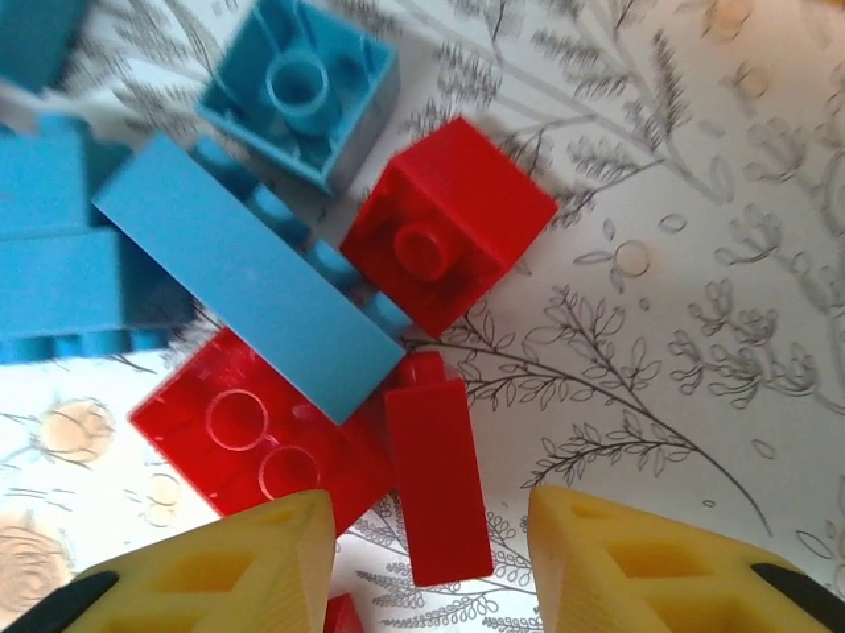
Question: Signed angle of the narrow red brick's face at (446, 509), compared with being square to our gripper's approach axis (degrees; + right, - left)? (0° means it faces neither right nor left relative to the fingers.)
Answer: -1

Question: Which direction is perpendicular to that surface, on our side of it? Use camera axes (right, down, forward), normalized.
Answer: x=-0.02, y=0.01, z=-1.00

